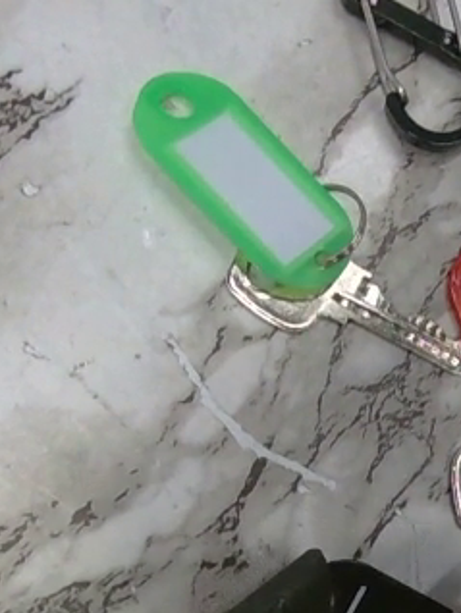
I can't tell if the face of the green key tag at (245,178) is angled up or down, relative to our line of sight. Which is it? Up.
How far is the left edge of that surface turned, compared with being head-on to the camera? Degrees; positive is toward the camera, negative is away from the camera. 8
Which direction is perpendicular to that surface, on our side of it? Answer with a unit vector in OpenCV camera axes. x=0.09, y=-0.38, z=-0.92
